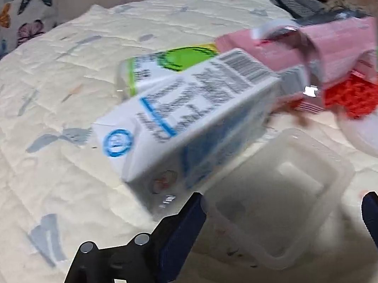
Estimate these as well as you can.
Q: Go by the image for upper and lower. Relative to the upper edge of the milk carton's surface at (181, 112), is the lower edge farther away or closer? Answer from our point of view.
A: Closer
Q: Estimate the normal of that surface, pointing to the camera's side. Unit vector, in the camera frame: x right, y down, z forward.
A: [-0.05, -0.54, -0.84]
